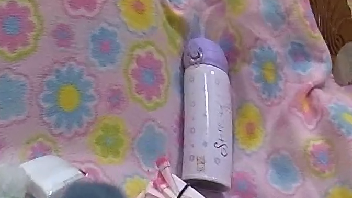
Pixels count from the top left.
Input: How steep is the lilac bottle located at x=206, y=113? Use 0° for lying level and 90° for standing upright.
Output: 47°
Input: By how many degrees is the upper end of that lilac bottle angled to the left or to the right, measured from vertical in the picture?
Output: to the left by 2°
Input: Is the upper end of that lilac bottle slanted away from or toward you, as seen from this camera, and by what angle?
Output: away from me by 25°
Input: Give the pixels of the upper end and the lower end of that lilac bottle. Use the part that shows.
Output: x=200, y=36 and x=205, y=190
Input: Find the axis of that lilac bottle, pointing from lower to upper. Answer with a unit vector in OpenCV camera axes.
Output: x=0.05, y=-0.90, z=0.43
